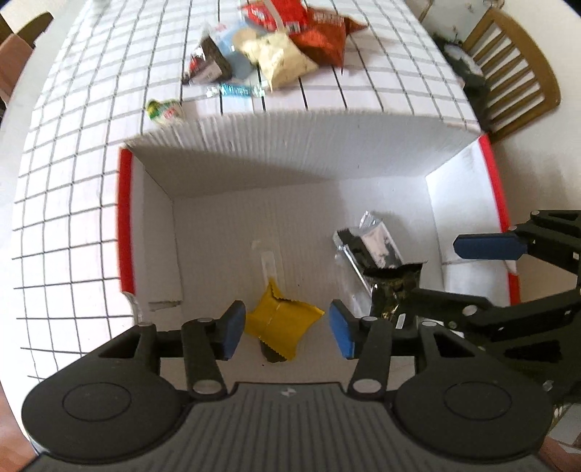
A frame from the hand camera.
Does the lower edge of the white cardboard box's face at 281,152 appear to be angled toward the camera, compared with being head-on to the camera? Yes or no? no
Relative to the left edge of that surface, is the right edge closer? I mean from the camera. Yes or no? no
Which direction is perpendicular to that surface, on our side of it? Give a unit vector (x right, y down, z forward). x=0.15, y=0.96, z=-0.24
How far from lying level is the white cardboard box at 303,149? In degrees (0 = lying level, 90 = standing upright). 2°
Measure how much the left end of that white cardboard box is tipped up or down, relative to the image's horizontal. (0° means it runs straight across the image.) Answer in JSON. {"direction": "down", "degrees": 4}
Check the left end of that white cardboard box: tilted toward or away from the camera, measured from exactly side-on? toward
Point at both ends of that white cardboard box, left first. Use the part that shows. 130,176 and 477,149
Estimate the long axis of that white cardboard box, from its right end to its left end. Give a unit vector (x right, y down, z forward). x=-0.99, y=0.12, z=-0.09
